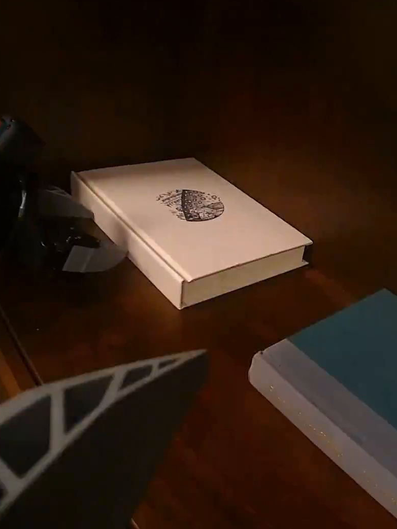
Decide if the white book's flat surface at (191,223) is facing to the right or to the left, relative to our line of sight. to the right
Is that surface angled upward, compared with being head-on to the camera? yes
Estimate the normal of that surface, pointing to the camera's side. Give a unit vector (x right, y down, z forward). x=0.08, y=-0.83, z=-0.56
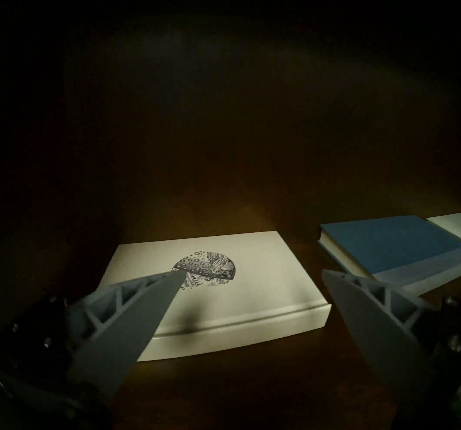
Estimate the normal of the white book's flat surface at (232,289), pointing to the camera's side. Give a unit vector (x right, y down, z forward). x=0.00, y=-0.90, z=-0.43
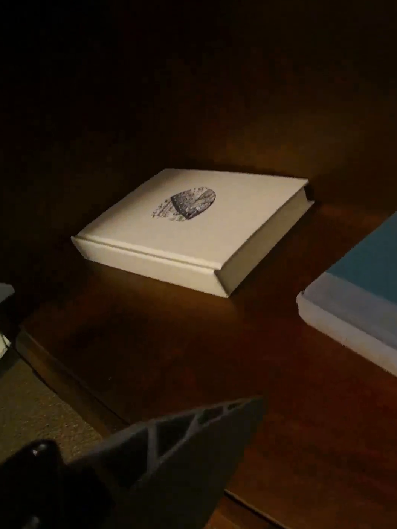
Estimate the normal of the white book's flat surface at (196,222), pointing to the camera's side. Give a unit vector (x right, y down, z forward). x=-0.40, y=-0.75, z=-0.53
